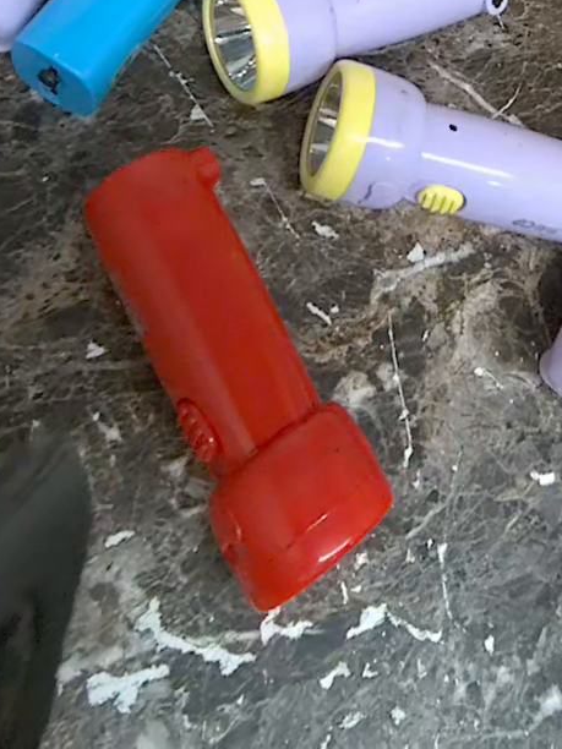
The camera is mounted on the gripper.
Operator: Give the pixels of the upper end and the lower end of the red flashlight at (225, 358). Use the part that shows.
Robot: (131, 162) and (327, 571)
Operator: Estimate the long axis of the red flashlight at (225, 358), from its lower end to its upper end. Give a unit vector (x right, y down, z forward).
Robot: (-0.51, -0.86, 0.04)
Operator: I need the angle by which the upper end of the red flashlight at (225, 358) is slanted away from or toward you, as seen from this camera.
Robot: 5 degrees away from me
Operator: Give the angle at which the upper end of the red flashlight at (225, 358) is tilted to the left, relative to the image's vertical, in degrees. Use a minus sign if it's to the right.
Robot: 26
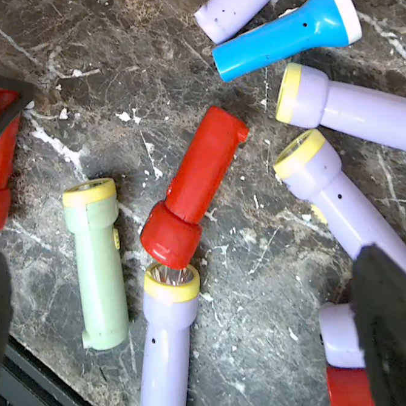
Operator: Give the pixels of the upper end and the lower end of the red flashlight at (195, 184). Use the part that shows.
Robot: (228, 113) and (159, 262)
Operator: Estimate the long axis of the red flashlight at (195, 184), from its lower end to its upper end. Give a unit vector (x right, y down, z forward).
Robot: (0.46, -0.87, -0.19)
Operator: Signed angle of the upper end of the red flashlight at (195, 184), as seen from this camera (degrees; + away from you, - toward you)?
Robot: -10
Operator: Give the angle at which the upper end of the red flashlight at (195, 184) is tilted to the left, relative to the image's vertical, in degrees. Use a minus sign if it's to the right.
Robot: -25
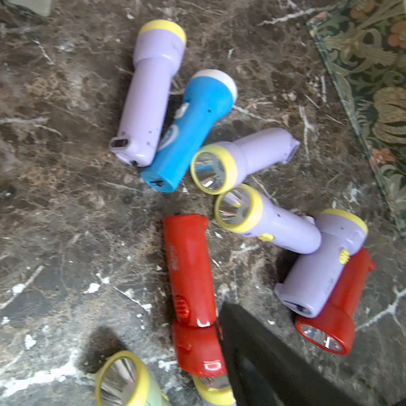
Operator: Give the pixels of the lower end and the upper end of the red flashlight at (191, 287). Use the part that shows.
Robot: (200, 376) and (184, 214)
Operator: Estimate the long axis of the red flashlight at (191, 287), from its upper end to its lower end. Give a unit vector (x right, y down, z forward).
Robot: (0.09, 1.00, -0.02)
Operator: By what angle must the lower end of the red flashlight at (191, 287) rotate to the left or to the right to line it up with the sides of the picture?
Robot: turn it 6 degrees to the left
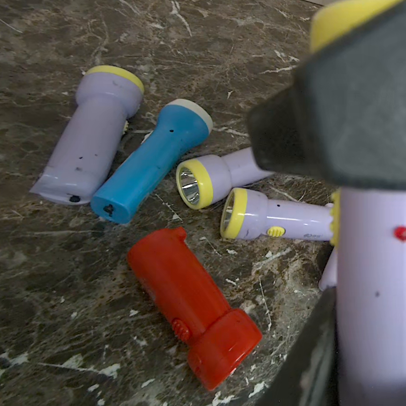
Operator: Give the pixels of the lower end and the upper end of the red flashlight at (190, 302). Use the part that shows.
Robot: (236, 367) and (144, 237)
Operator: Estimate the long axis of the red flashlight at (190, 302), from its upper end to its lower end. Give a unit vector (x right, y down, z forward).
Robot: (0.54, 0.75, -0.38)
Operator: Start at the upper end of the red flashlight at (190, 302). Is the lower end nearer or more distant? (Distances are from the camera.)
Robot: nearer
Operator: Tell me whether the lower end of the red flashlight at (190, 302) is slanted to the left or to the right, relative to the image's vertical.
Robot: to the right
